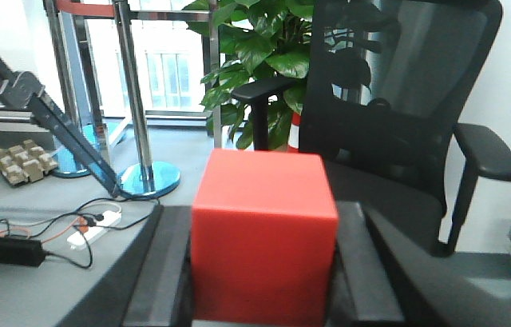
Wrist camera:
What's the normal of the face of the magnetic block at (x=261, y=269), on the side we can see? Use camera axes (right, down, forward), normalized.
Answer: [-0.02, 0.48, -0.88]
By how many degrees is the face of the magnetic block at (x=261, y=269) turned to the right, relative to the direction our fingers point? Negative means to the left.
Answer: -2
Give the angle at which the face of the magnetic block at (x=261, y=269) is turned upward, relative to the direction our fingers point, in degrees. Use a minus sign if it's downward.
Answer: -1
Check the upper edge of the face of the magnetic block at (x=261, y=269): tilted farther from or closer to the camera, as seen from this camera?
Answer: closer
